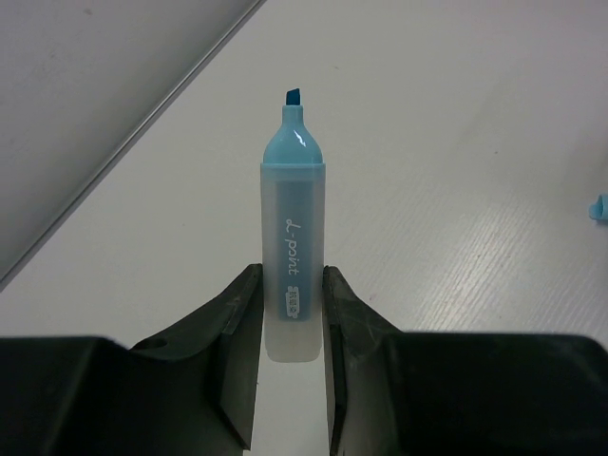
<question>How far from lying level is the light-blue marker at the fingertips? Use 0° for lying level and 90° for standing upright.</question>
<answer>39°</answer>
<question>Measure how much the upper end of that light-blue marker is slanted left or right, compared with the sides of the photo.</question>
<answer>0°</answer>
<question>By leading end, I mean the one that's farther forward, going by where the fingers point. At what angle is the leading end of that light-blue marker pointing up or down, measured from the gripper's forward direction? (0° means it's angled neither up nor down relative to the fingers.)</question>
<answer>up by 55°</answer>
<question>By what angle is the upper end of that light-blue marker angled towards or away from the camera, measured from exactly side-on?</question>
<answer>towards the camera by 16°</answer>
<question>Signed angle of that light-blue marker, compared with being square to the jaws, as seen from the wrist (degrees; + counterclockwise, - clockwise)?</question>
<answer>-1</answer>
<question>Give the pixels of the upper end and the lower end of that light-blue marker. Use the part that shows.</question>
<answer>292,89 and 293,361</answer>
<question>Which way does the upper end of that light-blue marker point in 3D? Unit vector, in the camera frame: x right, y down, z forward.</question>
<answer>(0.00, -0.97, -0.25)</answer>
